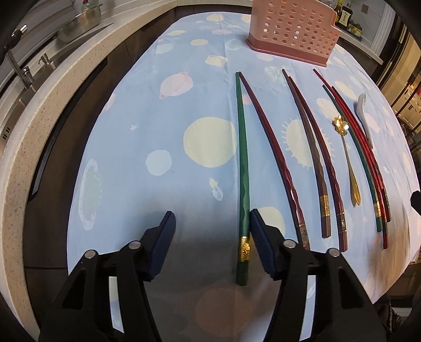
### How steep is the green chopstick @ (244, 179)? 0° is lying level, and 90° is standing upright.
1 deg.

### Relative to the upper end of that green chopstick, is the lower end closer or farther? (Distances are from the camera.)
Closer.

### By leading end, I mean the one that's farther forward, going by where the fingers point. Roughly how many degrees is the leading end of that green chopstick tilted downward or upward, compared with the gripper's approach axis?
51 deg up.

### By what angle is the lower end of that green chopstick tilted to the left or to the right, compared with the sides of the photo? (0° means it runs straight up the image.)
1 deg right.

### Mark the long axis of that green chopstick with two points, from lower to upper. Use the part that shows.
(241, 285) and (236, 72)

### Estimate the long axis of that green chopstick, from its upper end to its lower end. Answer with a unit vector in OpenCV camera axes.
(-0.05, 0.92, -0.40)

